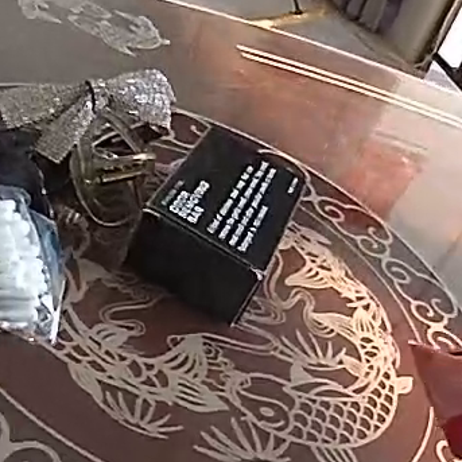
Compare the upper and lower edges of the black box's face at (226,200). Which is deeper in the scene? Upper.
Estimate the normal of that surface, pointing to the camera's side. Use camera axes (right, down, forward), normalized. [0.40, -0.75, -0.52]
